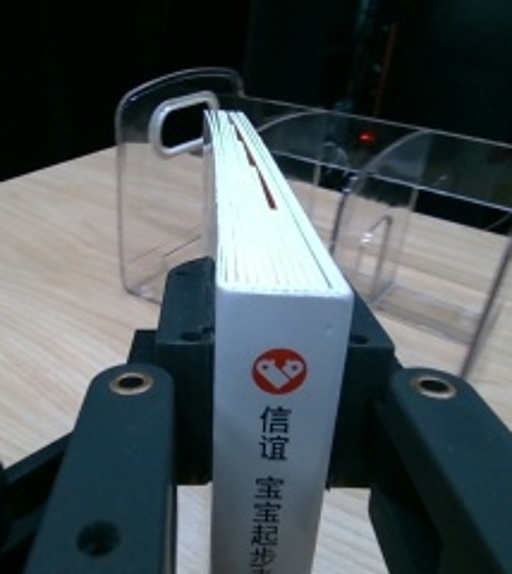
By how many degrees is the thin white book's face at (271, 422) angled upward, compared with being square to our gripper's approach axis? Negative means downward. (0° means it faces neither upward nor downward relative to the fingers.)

-3

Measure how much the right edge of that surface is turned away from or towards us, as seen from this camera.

Away by 8°

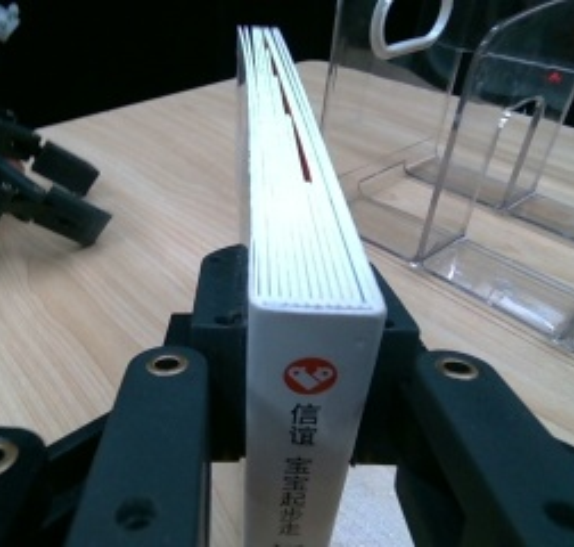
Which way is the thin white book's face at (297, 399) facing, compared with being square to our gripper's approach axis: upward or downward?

Down

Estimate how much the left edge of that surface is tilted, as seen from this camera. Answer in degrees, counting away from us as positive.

-8

